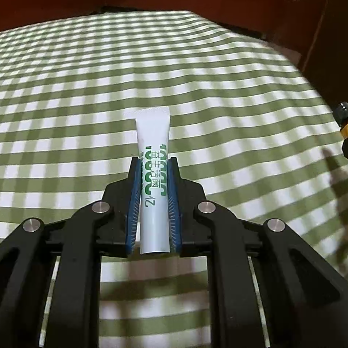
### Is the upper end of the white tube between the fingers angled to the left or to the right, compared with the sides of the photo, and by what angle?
0°

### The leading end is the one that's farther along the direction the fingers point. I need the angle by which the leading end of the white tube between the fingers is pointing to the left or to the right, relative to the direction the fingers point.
0°

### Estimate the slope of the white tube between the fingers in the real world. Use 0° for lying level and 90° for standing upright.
1°

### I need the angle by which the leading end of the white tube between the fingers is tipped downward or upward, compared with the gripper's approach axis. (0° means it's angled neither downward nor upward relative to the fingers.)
31° up

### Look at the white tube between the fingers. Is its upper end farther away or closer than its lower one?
Farther away

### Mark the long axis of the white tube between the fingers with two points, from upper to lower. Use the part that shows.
154,107 and 154,254

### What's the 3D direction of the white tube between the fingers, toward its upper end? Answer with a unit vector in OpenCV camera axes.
(-0.05, -0.89, 0.46)

